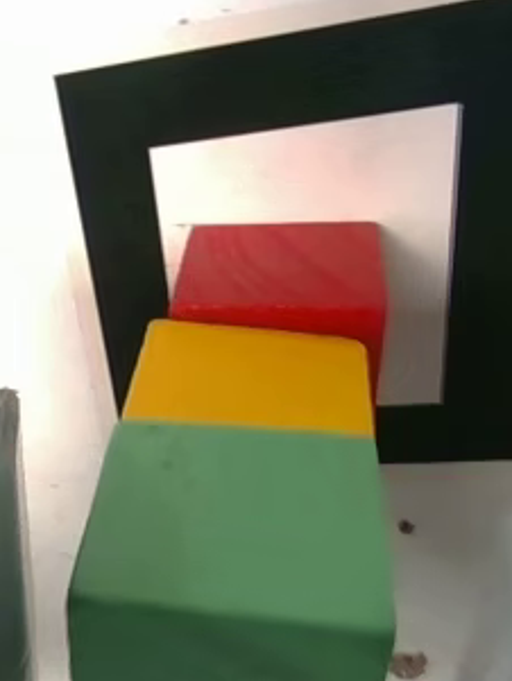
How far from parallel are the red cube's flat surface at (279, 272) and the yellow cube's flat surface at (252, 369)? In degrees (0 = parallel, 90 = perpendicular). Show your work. Normal (right, down, forward): [0.02, -0.86, -0.52]
Other normal: [0.05, -0.90, -0.44]
Result: 5°
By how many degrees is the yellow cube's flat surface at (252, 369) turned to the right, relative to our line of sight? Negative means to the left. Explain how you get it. Normal (right, down, forward): [0.05, -0.90, -0.44]
Result: 7
